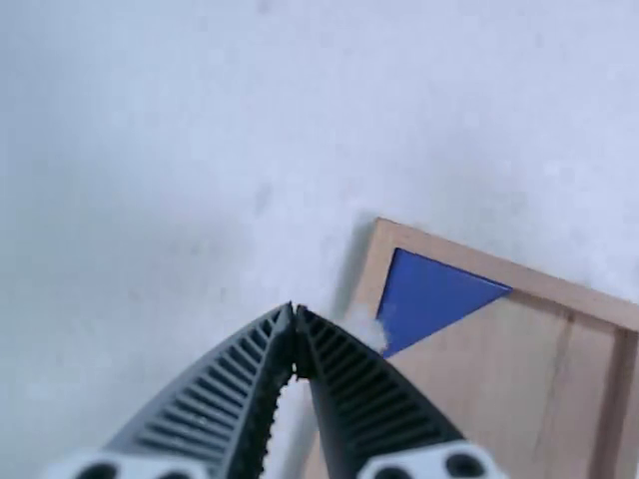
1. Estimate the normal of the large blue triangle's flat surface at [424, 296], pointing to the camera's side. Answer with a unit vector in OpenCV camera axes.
(0.03, -0.16, -0.99)
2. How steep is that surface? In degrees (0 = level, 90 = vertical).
2°
